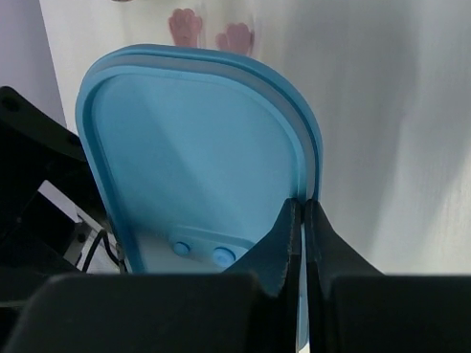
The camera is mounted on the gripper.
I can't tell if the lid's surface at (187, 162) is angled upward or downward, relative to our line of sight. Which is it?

down

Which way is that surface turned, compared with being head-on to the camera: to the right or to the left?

left

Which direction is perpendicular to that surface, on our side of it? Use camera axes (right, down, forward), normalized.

x=-0.40, y=0.54, z=-0.74

